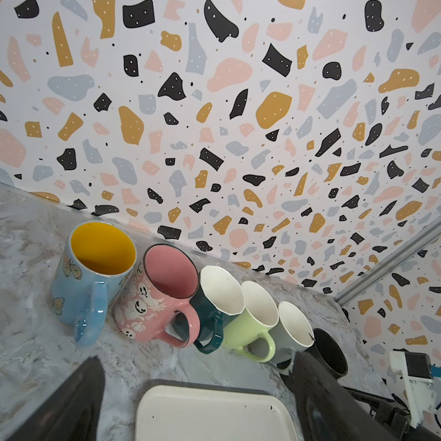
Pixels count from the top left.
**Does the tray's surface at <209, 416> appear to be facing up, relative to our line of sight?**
yes

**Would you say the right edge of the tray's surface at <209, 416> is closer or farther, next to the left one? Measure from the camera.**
farther

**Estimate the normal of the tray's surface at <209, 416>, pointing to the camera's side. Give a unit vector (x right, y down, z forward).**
[0.56, -0.68, -0.46]

